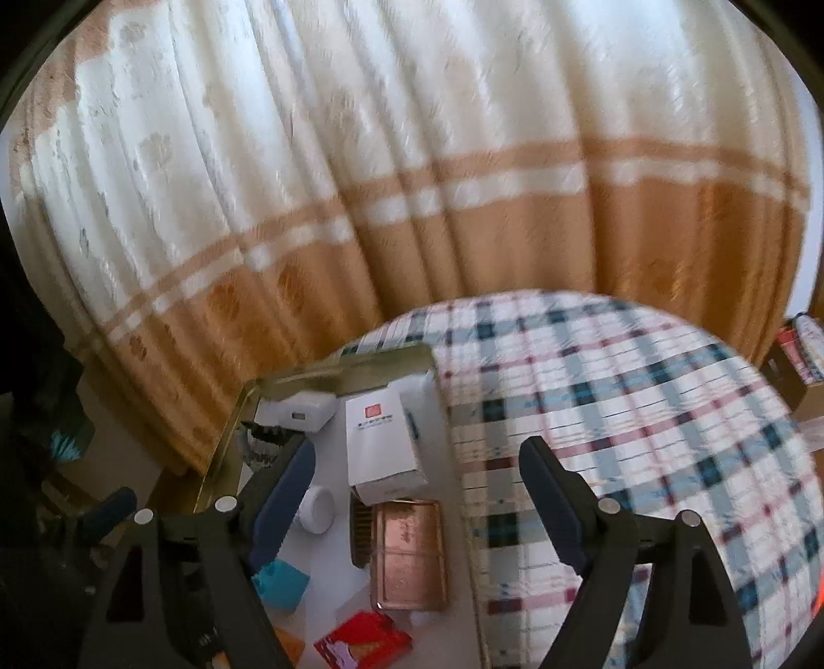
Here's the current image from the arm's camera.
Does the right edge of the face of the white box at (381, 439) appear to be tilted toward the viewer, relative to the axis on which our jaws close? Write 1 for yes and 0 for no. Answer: 1
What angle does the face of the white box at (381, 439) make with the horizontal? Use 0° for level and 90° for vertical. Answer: 5 degrees
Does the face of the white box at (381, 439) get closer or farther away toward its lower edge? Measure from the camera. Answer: closer
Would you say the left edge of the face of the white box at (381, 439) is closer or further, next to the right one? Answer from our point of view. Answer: further
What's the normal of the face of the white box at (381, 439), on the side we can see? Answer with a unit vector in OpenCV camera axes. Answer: [-0.21, -0.82, -0.53]
